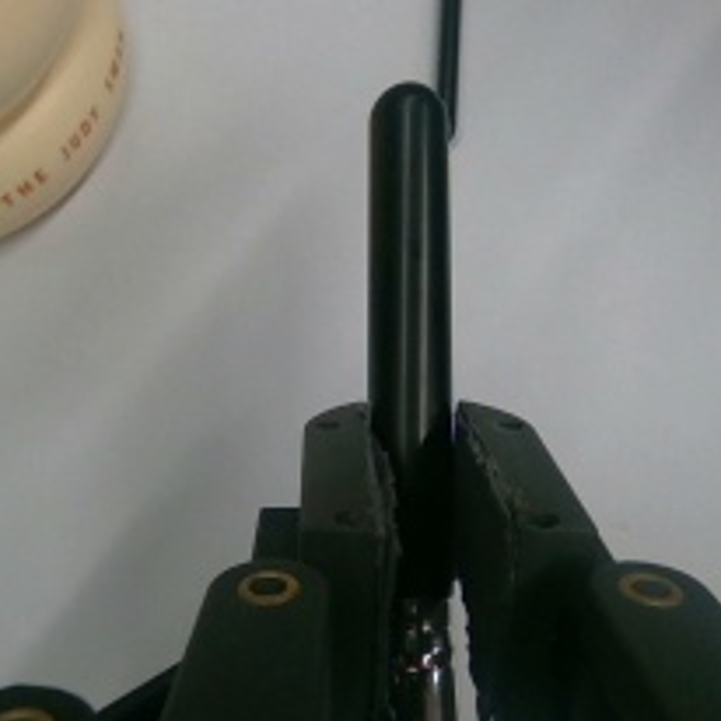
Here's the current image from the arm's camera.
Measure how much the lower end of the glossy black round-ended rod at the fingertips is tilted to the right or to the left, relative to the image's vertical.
2° right.

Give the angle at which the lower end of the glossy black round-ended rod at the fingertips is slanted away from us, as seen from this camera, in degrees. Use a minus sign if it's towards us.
-13

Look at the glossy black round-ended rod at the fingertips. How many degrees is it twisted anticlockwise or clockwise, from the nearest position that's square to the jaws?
2° anticlockwise.

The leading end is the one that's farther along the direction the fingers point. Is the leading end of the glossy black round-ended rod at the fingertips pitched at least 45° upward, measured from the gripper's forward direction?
Yes.

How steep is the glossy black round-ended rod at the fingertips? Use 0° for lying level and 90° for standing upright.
9°.

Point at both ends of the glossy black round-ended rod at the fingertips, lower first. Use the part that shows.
(424,596) and (403,85)

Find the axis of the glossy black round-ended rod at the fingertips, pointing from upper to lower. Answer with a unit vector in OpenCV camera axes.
[0.03, 0.98, -0.18]

